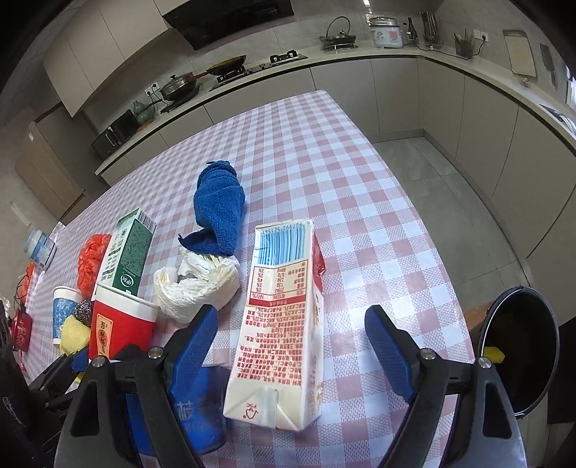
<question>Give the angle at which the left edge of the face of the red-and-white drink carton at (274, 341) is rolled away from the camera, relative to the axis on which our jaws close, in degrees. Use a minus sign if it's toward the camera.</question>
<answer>19</answer>
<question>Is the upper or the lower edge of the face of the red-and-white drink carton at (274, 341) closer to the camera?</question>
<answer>Lower</answer>
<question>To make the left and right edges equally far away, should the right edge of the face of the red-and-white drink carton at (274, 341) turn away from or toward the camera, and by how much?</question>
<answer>Turn it away from the camera by 23 degrees</answer>
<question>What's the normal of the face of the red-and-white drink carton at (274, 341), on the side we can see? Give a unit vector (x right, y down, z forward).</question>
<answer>[-0.33, -0.60, -0.73]</answer>
